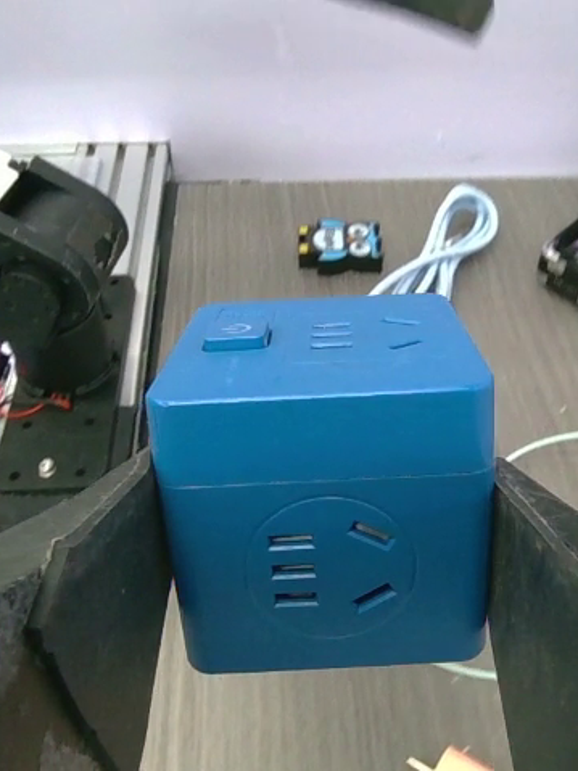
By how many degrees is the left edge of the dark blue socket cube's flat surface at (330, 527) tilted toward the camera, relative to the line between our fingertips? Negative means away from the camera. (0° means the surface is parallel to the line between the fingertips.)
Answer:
2
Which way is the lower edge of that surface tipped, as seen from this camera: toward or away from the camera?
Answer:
away
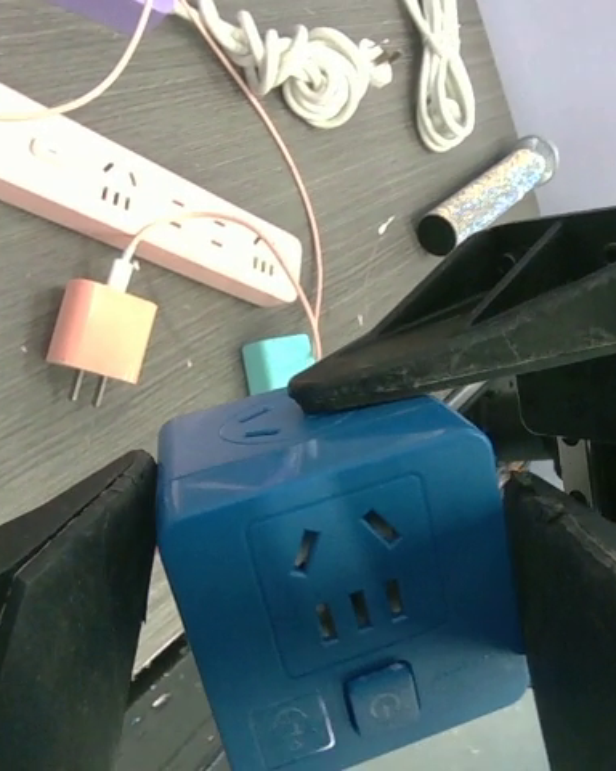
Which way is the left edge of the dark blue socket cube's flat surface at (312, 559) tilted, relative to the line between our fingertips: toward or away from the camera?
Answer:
toward
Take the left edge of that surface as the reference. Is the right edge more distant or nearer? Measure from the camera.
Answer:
more distant
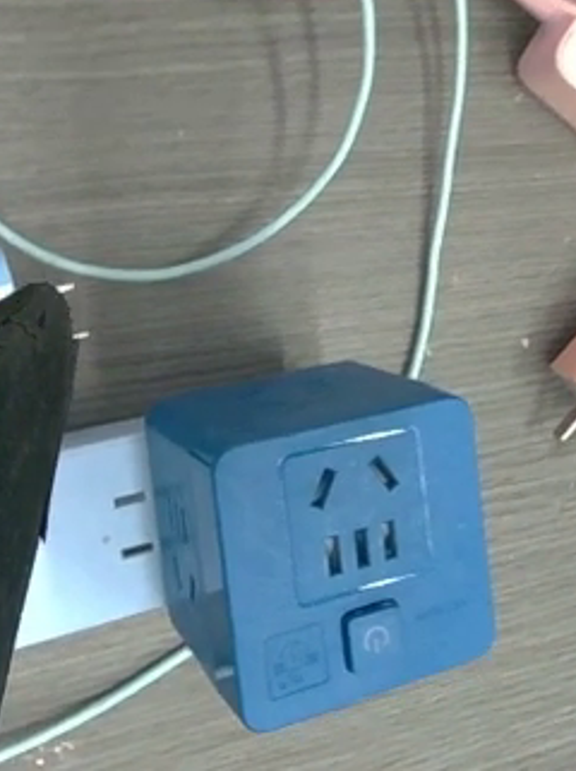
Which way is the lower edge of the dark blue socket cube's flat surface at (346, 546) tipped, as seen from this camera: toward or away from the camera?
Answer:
away
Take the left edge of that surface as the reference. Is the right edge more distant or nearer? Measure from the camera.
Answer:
more distant
